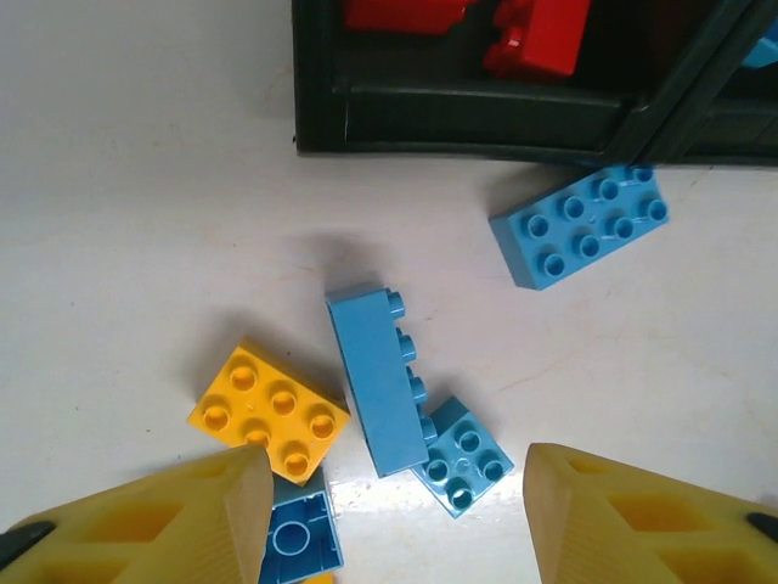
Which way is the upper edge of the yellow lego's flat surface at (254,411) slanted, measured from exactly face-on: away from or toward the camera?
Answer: toward the camera
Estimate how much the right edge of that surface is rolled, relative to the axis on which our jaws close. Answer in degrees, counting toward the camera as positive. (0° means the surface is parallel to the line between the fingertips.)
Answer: -13
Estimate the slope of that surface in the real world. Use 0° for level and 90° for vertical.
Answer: 1°
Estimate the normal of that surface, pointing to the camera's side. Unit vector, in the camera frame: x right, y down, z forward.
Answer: [0.21, 0.10, -0.97]
